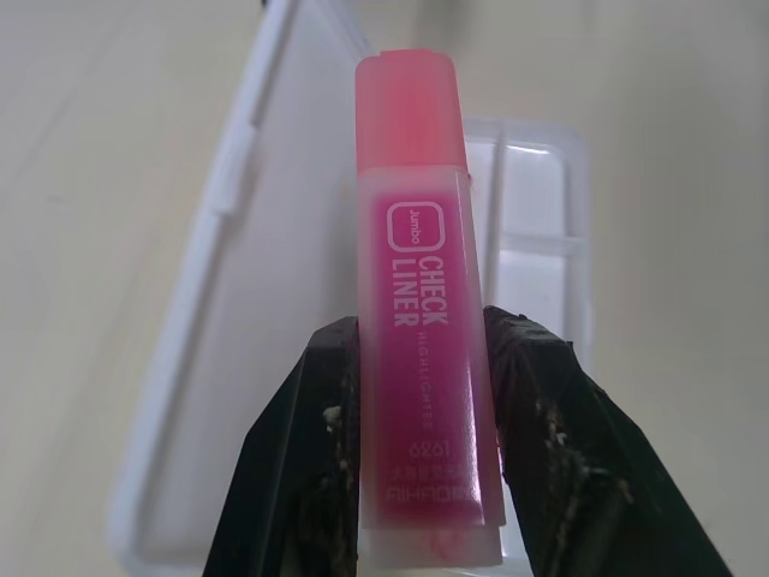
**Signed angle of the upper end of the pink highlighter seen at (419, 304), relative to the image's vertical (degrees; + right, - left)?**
-3

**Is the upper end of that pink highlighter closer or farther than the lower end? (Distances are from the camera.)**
farther

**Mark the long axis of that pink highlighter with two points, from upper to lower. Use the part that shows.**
(404, 50) and (432, 566)

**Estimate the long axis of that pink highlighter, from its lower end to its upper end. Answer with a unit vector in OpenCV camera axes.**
[-0.03, -0.93, 0.35]

